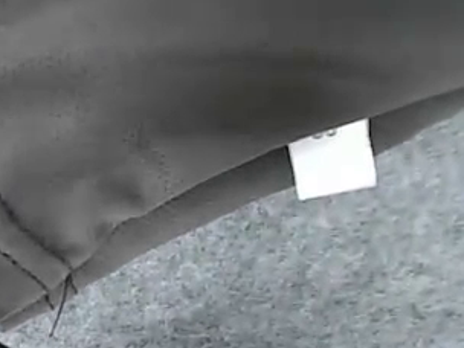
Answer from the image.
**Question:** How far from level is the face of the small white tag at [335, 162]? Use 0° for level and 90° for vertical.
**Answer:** 2°

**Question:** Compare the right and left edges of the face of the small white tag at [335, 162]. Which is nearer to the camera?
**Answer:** the left edge

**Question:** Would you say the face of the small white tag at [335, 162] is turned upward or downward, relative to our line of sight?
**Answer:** downward

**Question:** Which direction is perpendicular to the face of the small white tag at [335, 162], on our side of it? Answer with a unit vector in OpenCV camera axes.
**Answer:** (0.32, 0.48, -0.82)

